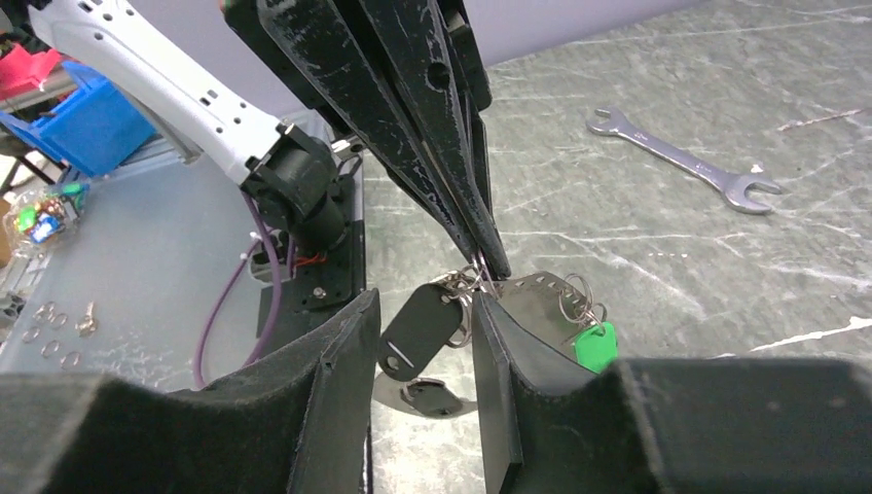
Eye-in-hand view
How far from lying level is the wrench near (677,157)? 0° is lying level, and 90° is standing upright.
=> 1 deg
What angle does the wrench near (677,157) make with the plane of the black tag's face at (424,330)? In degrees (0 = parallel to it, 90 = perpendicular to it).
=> 43 deg
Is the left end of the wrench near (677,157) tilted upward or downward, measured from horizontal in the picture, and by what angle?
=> up by 28 deg
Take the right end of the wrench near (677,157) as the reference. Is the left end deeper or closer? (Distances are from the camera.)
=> deeper
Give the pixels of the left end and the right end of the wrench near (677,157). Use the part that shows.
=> (592,112) and (773,207)
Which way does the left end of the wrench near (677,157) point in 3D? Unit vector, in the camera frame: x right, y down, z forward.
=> x=-0.54, y=-0.57, z=0.61
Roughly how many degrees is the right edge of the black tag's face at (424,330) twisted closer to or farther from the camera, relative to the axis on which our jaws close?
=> 0 deg
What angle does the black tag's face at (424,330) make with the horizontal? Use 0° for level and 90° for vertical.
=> 47 deg
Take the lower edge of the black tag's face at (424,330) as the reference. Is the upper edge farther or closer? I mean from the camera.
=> closer
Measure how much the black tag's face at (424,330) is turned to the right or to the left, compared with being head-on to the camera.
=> left by 3 deg
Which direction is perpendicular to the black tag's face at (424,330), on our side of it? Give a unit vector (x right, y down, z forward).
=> x=-0.03, y=0.17, z=-0.99
